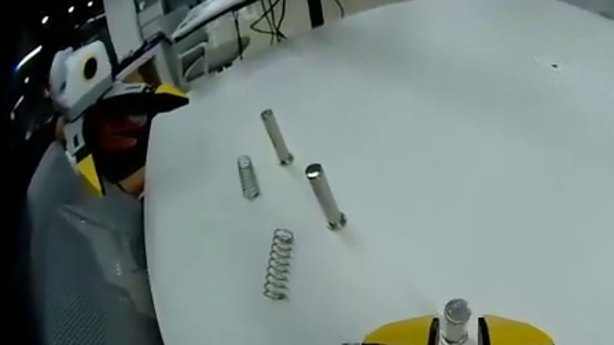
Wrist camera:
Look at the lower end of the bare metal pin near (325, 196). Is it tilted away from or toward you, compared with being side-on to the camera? Away
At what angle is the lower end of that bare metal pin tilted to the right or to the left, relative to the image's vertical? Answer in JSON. {"direction": "right", "degrees": 24}
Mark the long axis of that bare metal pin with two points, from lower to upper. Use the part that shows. (340, 228) and (311, 164)
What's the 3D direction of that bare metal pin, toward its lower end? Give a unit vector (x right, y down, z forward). [0.32, 0.69, 0.65]
